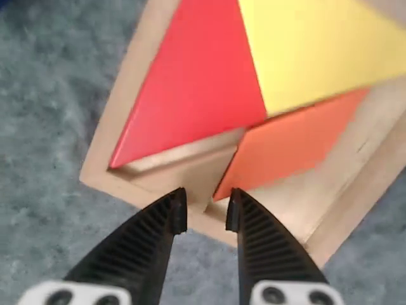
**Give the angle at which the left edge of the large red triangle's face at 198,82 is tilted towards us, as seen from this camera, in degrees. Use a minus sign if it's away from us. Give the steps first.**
Normal (right, down, forward): [-0.03, 0.32, -0.95]
Result: -3

